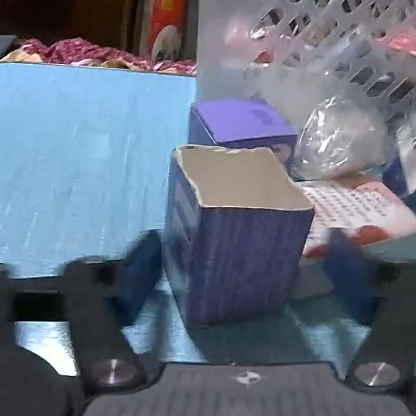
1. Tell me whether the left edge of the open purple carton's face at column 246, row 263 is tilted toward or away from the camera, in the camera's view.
Toward
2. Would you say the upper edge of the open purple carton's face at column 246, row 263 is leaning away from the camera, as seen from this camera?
No
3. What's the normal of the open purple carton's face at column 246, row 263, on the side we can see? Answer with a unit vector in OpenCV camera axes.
(0.19, 0.64, -0.75)
